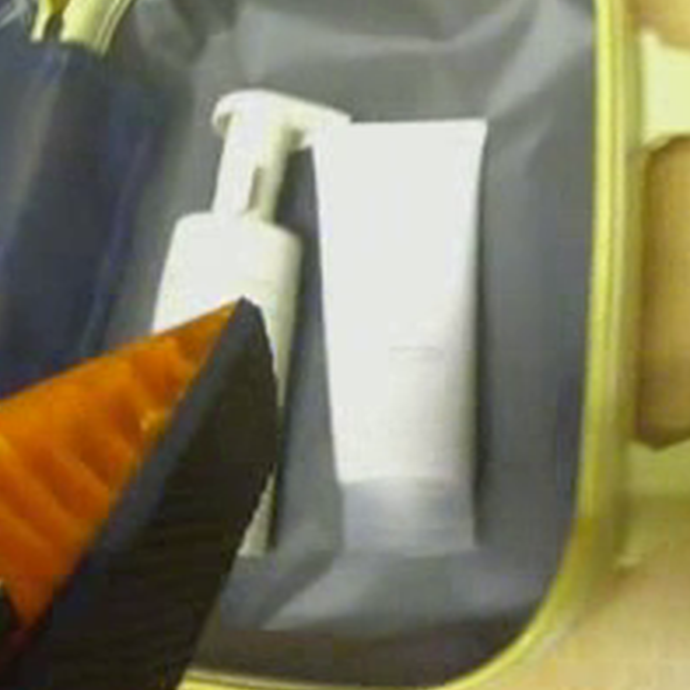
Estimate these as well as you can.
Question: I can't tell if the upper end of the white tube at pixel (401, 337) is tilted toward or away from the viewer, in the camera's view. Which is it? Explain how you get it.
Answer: Ends: upper (396, 120); lower (411, 551)
Axis, lower to upper (right, down, forward): [0.01, -0.96, 0.28]
Result: Away.

